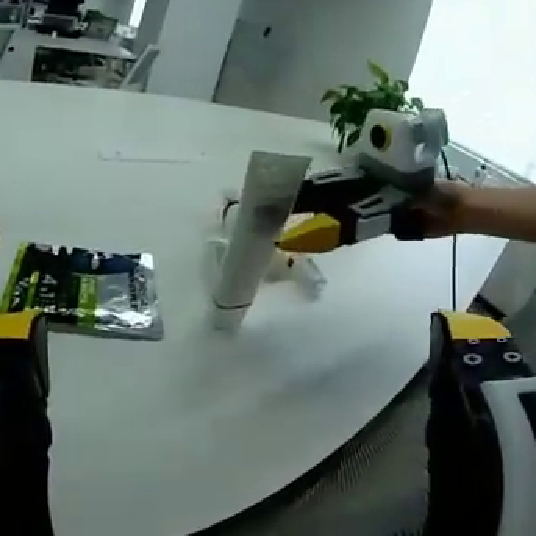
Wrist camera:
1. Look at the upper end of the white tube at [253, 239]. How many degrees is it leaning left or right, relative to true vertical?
1 degree left.
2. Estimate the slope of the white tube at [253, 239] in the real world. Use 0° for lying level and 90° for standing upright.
88 degrees.
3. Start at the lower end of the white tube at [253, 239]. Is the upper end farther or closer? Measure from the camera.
Closer.
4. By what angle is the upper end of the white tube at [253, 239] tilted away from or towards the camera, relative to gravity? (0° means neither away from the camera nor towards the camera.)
2 degrees away.
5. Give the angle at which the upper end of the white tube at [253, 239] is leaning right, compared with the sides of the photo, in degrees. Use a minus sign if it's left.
20
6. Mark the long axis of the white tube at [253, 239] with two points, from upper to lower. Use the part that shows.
[285, 148] and [220, 328]
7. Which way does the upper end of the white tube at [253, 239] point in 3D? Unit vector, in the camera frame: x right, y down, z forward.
(0.31, -0.78, -0.55)
